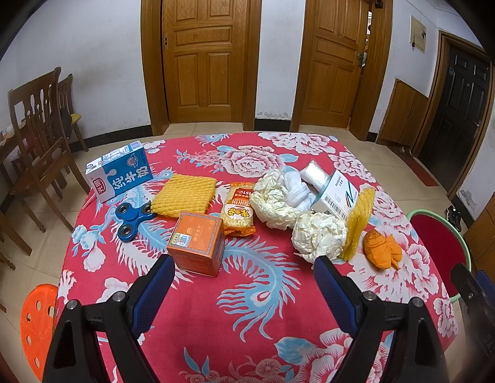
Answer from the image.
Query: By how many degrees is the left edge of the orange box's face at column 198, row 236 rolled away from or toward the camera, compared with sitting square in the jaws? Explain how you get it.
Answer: Normal (right, down, forward): x=0.10, y=-0.68, z=-0.72
Line between the fingertips: x=1.00, y=0.01, z=0.02
Result: 5° toward.
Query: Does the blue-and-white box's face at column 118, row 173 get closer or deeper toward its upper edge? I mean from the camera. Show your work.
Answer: Normal (right, down, forward): x=0.63, y=0.52, z=-0.57
Result: Closer.
